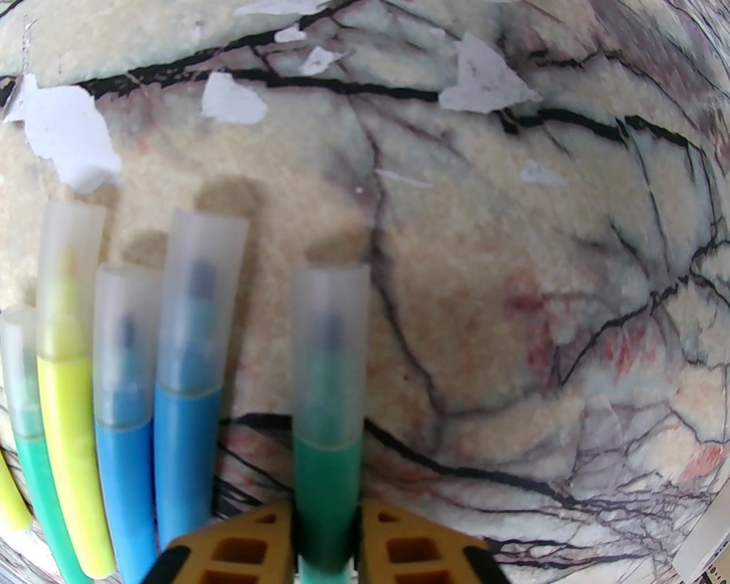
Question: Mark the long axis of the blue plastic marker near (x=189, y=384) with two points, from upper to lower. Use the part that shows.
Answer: (x=216, y=214) and (x=182, y=550)

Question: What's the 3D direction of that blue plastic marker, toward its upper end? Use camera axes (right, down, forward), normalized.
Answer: (0.22, -0.97, -0.09)

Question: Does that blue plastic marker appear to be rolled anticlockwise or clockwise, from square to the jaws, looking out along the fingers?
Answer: clockwise

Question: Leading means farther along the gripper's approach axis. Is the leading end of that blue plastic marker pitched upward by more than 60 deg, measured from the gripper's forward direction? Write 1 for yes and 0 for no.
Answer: 1

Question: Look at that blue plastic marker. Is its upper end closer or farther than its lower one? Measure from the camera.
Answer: closer

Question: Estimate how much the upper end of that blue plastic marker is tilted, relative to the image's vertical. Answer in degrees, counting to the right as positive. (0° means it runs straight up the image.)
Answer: 6

